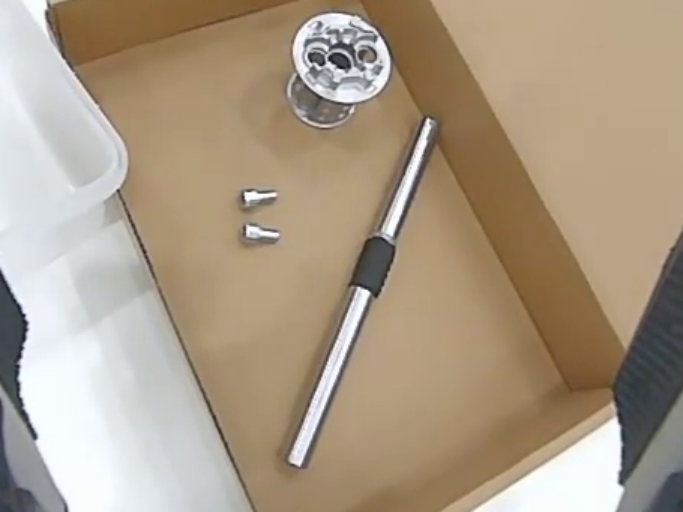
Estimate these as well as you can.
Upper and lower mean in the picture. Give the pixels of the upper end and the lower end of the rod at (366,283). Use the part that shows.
(432,118) and (292,467)
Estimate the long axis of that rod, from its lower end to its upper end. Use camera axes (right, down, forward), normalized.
x=0.38, y=-0.89, z=0.26
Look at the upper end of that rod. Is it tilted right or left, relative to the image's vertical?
right
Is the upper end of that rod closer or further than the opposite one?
further
